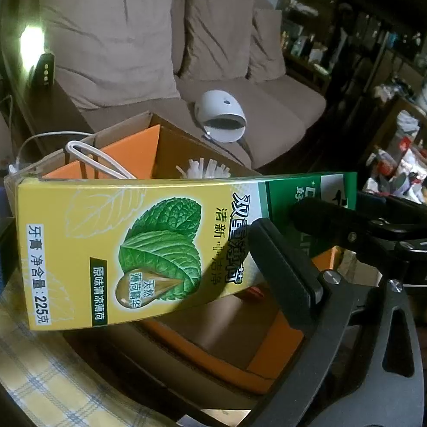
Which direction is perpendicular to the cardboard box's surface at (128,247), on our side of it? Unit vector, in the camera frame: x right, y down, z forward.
x=0.61, y=0.20, z=-0.77

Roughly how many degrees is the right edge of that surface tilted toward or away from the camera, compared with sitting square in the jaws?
away from the camera by 20 degrees

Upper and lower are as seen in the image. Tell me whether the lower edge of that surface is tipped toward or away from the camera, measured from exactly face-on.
away from the camera

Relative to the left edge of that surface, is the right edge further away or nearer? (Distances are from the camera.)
further away

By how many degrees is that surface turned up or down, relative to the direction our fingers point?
up by 17 degrees

